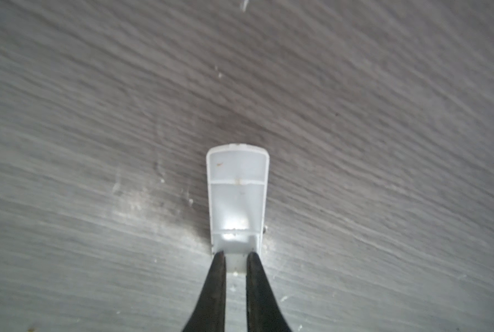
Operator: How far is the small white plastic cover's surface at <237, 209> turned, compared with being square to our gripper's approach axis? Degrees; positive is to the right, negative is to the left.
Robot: 1
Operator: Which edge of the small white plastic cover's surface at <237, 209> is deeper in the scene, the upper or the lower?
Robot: Lower
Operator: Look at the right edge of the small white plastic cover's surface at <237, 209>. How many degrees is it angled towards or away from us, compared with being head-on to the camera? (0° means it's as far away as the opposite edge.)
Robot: Away by 3°
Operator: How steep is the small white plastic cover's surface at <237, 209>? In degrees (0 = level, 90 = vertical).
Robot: 5°
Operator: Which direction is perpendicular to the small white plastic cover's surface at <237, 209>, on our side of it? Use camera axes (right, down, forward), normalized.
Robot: [0.09, 0.37, -0.93]
